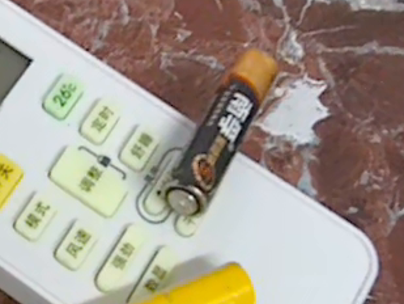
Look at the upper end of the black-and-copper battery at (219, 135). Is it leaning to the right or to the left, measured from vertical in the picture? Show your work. Ends: upper (266, 52); lower (175, 213)
Result: to the right
